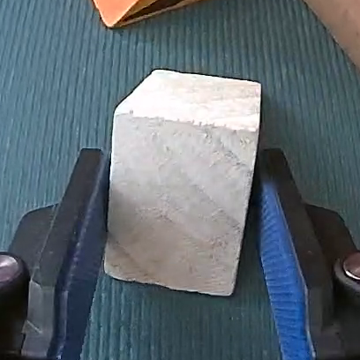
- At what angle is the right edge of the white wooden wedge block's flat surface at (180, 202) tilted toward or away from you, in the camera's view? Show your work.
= Normal (right, down, forward): (-0.12, 0.39, -0.91)
Result: toward me by 8 degrees
